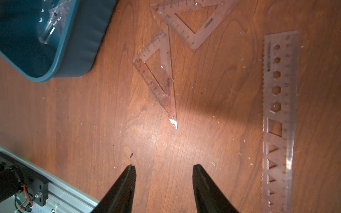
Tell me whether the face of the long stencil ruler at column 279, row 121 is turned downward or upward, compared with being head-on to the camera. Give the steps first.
Normal (right, down, forward): (-0.23, 0.15, -0.96)
Result: Down.

